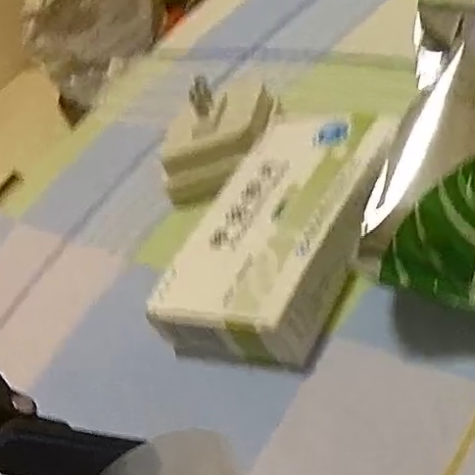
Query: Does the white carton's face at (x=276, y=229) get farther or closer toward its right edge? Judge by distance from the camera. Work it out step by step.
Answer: Normal (right, down, forward): x=-0.44, y=-0.70, z=-0.56
Result: closer
